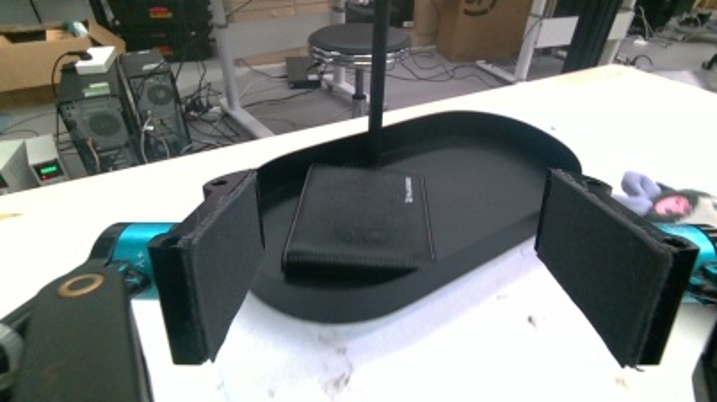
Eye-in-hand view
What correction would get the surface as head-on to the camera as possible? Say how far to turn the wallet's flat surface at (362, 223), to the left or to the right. Turn it 5 deg left.
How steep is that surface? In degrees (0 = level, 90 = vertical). 3 deg.
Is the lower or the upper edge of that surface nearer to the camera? Lower.
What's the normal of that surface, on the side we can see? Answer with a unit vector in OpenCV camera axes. (0.06, -0.78, -0.62)
